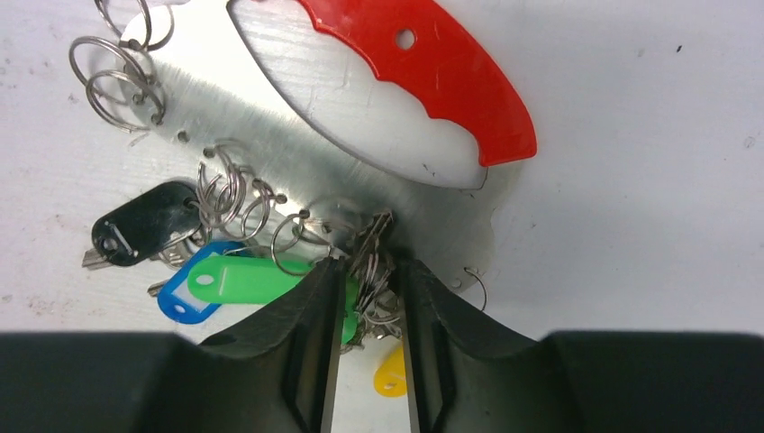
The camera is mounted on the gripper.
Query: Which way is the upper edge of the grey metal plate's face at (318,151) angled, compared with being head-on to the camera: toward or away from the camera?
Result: Toward
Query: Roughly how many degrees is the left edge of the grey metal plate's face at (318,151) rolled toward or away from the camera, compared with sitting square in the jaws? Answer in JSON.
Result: {"direction": "none", "degrees": 0}
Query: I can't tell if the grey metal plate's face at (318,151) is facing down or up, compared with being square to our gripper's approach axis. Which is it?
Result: Up
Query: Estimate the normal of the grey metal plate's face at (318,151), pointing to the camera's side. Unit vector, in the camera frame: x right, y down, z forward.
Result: (0.01, 0.36, -0.93)
